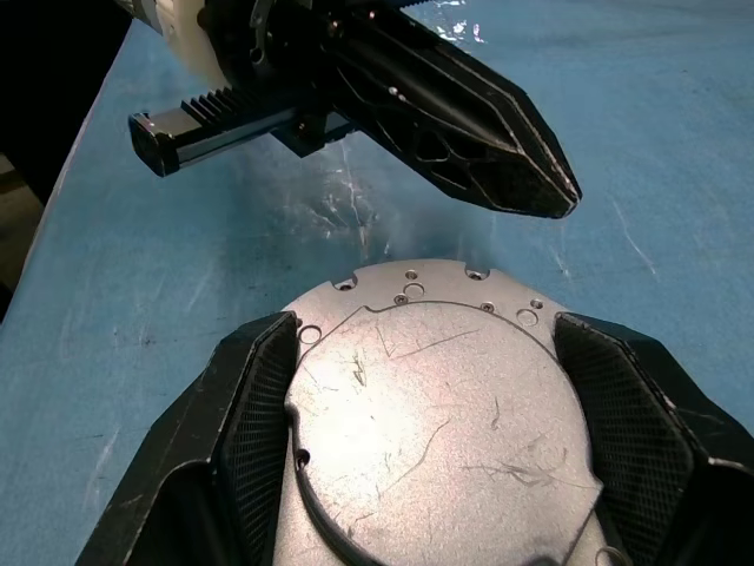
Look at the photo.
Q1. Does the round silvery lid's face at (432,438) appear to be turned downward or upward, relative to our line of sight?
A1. Upward.

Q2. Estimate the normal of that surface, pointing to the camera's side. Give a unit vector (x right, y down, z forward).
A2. x=0.00, y=-0.72, z=-0.70

